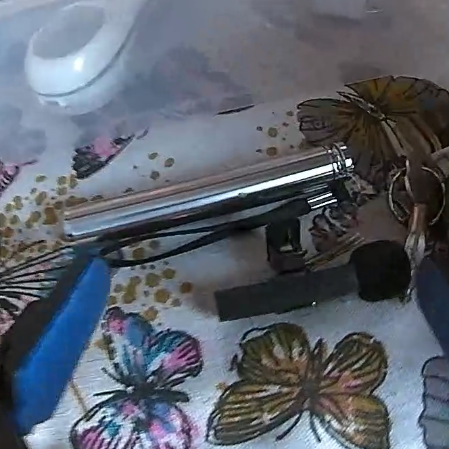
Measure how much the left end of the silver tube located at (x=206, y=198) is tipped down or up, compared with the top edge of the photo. 13° down.
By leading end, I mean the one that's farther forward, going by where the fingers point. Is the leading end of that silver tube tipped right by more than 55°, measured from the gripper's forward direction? Yes.
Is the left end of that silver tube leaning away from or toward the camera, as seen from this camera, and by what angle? 4° toward the camera.
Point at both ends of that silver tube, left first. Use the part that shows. (x=60, y=230) and (x=352, y=162)
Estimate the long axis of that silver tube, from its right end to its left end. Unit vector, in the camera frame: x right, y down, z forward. [-0.97, 0.24, -0.08]
